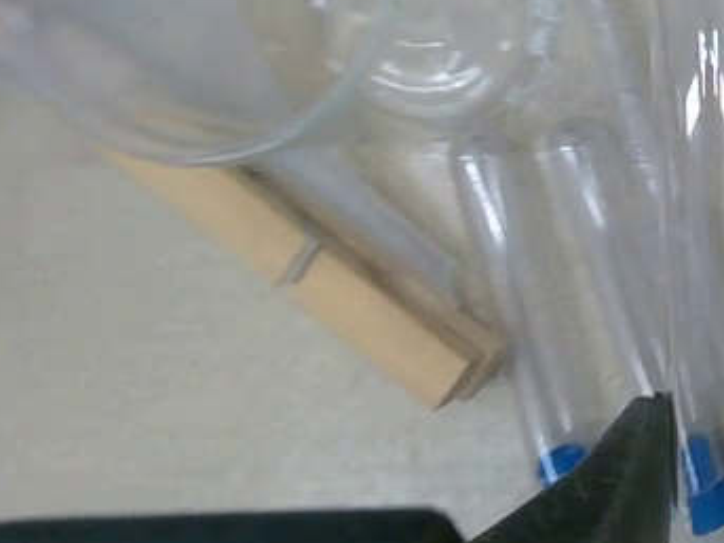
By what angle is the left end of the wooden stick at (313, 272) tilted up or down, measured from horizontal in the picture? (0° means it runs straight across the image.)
up by 36°
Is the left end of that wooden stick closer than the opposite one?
no
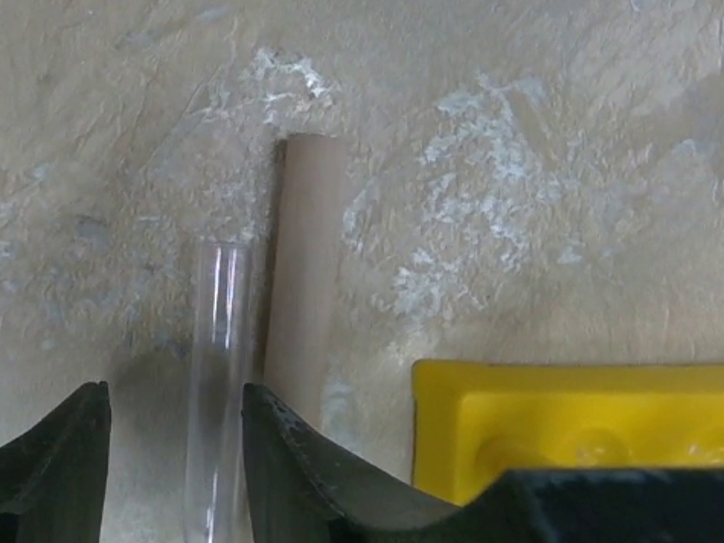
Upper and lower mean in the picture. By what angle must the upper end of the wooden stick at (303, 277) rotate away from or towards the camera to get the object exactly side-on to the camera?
turn it away from the camera by 7°
